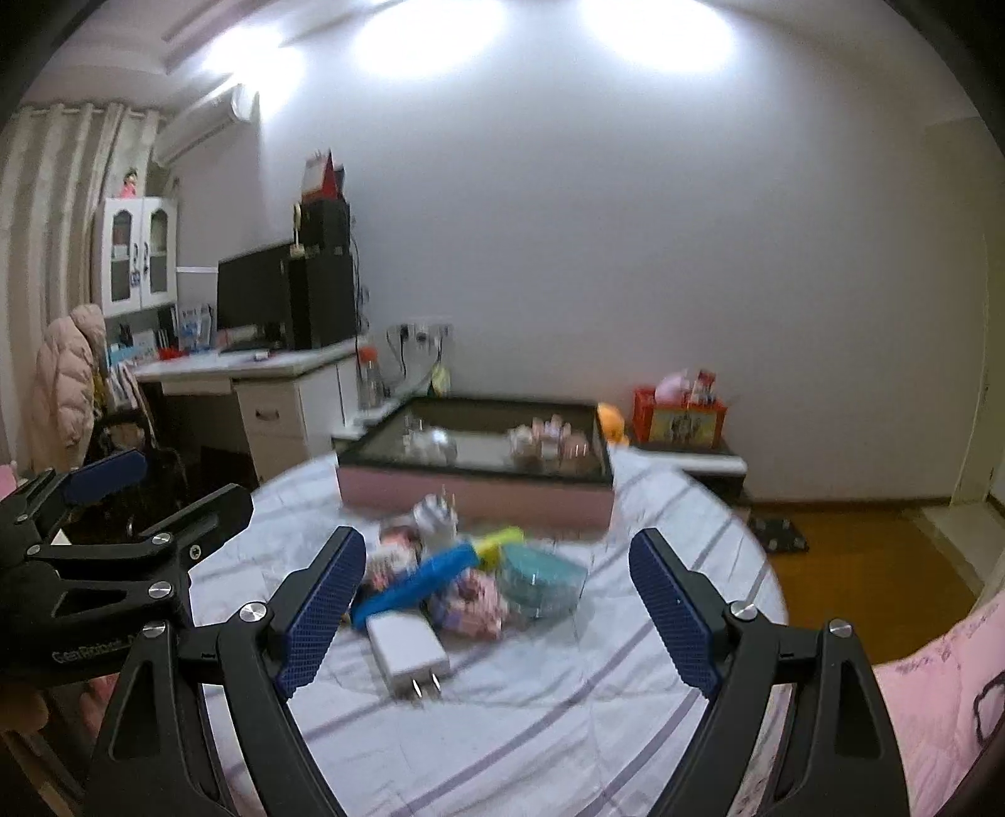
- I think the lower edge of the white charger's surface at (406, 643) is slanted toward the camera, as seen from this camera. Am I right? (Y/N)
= Y
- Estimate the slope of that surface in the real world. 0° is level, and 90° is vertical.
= 3 degrees.
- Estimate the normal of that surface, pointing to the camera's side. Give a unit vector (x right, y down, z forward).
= [0.06, -0.95, -0.29]
